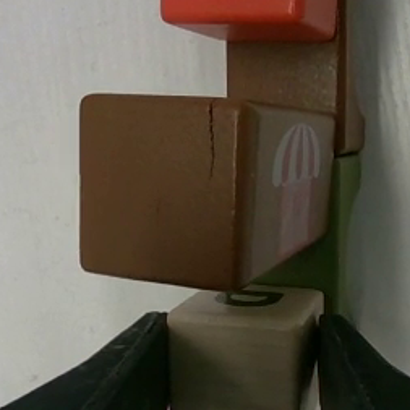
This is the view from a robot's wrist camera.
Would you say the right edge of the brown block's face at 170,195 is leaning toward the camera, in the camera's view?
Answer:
Yes
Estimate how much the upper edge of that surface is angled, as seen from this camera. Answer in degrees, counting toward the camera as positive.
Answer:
5
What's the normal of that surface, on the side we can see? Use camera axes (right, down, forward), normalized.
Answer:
[-0.38, 0.09, -0.92]
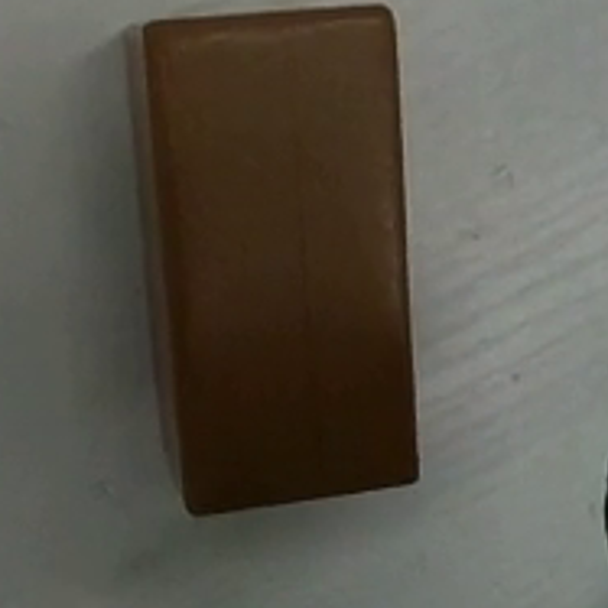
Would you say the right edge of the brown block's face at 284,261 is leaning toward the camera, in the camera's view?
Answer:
No
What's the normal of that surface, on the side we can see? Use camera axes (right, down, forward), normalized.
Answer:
[0.21, 0.19, -0.96]
